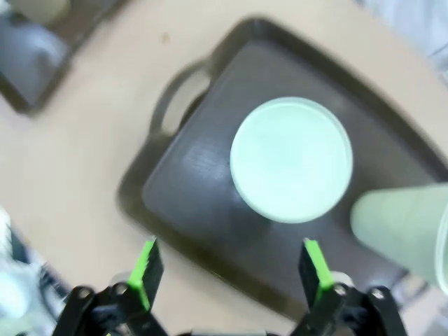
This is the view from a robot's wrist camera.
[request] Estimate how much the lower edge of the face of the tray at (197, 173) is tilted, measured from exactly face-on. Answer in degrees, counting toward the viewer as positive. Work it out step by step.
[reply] Normal (right, down, forward): (-0.02, -0.04, -1.00)
Result: 1
